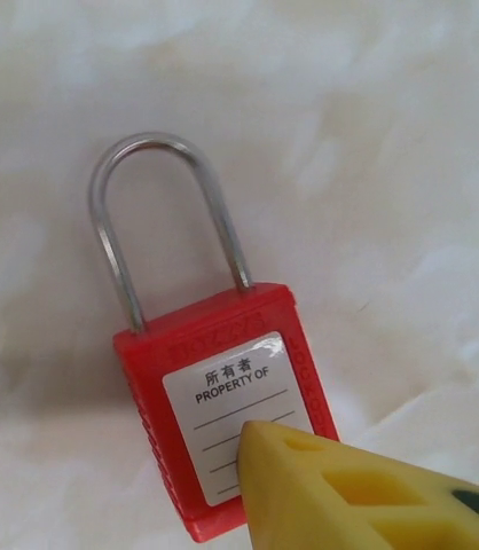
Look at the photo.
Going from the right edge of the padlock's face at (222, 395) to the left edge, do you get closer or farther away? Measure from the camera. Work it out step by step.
Normal (right, down, forward): [0.37, 0.02, -0.93]
Result: closer

